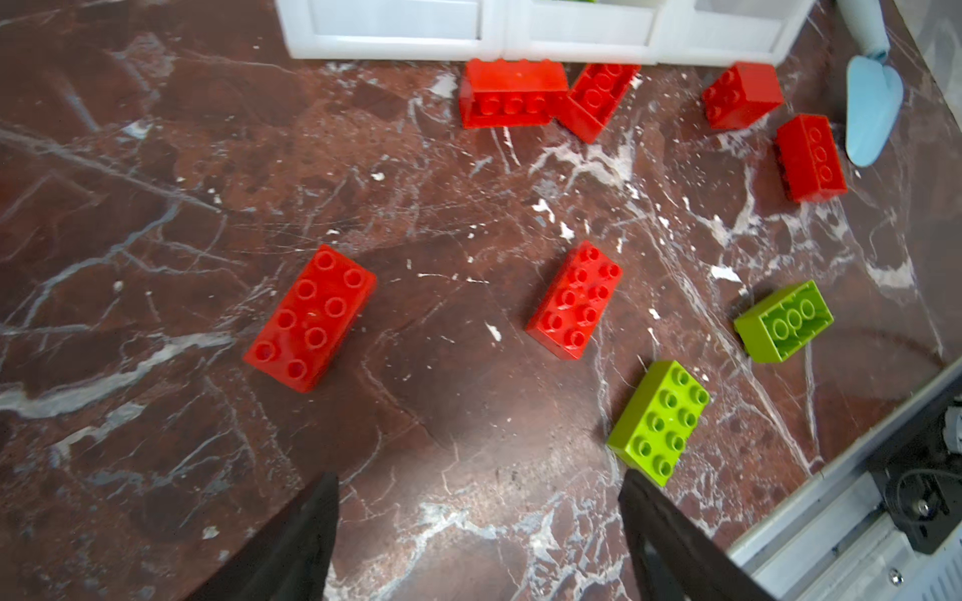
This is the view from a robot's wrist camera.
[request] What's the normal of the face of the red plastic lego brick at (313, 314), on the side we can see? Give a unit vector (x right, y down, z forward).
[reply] x=0.24, y=-0.20, z=-0.95
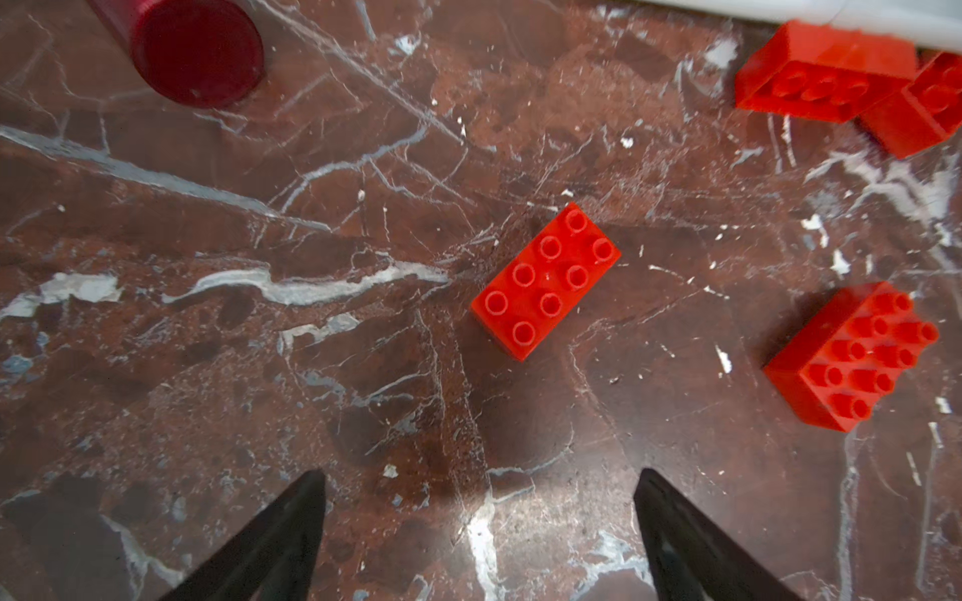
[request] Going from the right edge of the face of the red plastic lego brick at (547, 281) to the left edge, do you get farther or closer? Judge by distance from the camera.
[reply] Closer.
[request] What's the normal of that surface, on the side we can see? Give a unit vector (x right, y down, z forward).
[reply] x=0.08, y=-0.13, z=-0.99
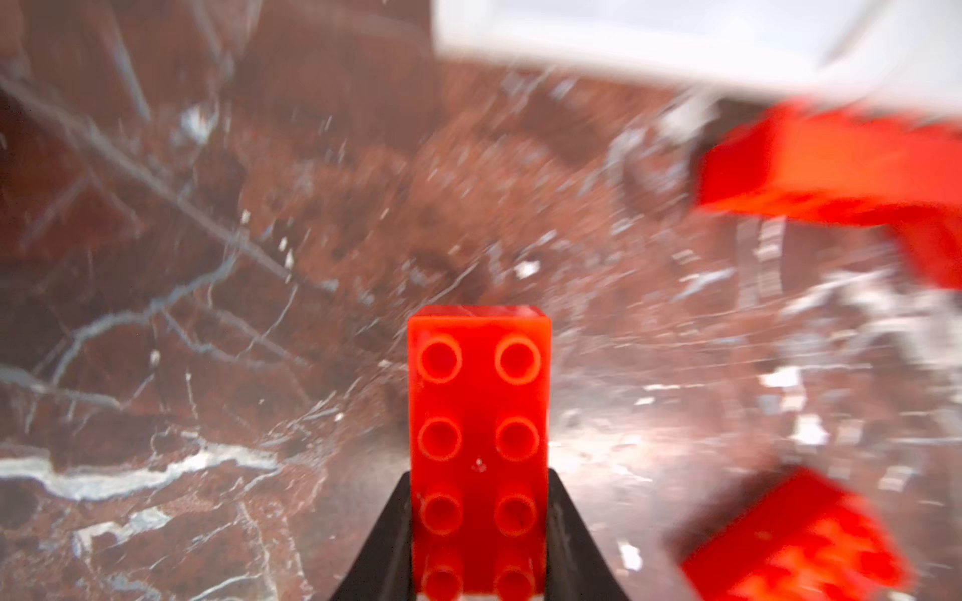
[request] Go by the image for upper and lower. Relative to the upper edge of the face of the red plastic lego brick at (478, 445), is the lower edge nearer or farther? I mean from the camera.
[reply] Farther.
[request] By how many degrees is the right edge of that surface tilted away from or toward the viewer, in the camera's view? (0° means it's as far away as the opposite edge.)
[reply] 1° toward the viewer.
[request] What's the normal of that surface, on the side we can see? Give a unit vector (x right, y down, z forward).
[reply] x=-0.01, y=0.09, z=-1.00
